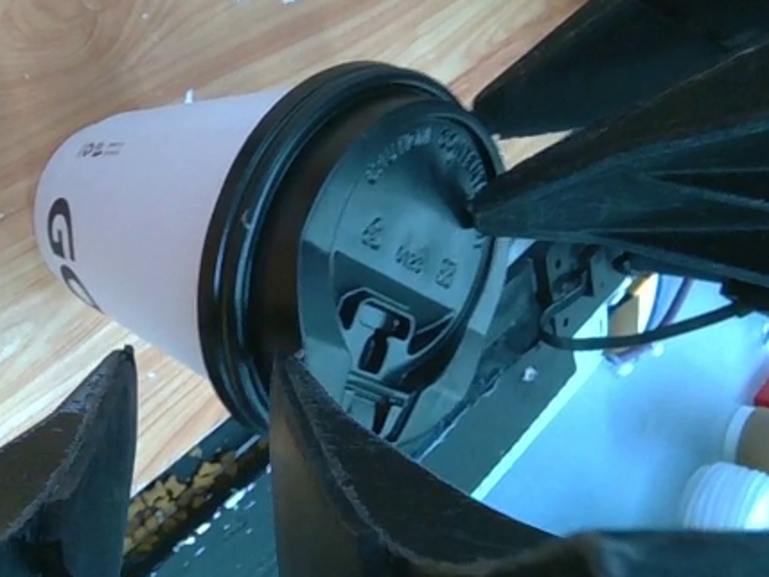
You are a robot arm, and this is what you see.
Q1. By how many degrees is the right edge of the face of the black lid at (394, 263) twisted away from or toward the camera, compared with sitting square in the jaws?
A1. 37 deg away

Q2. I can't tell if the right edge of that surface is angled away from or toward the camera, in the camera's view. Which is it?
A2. away

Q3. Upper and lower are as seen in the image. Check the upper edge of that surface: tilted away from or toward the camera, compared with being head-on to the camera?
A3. toward

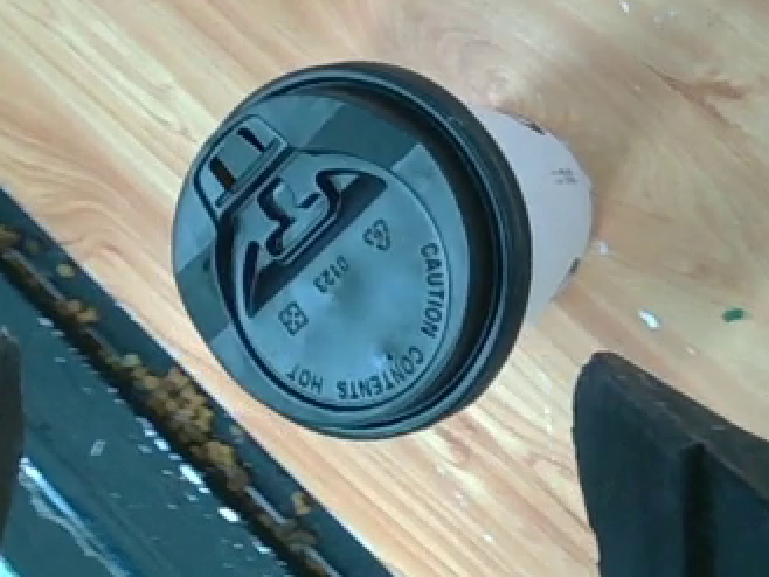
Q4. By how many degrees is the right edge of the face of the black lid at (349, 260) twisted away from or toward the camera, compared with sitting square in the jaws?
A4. 27 deg toward

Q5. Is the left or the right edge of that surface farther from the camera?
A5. left

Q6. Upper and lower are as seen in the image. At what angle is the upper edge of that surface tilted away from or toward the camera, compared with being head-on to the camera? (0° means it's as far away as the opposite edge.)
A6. 11 deg toward

